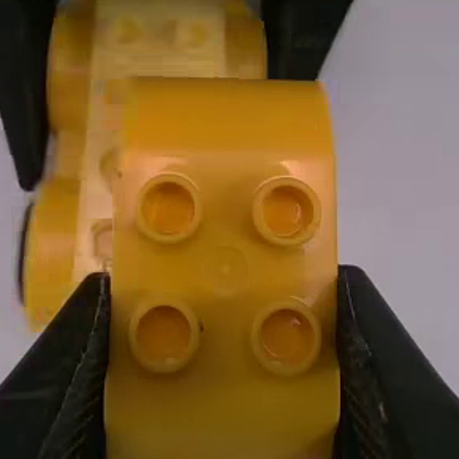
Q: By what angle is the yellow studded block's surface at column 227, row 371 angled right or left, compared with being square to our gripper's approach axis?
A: 2 degrees left
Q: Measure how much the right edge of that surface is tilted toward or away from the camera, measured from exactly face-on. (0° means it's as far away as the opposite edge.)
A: 0 degrees
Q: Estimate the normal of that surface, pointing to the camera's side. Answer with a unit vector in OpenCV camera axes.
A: [0.01, 0.05, -1.00]
